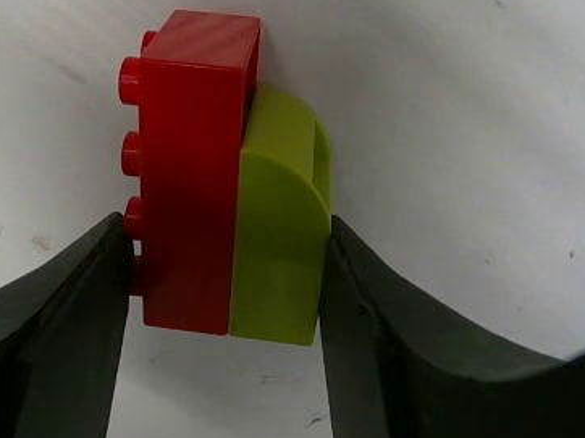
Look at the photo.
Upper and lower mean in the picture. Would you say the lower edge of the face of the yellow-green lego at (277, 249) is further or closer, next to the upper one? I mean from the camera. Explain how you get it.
Normal (right, down, forward): (-0.06, 0.53, -0.85)
Result: Further.

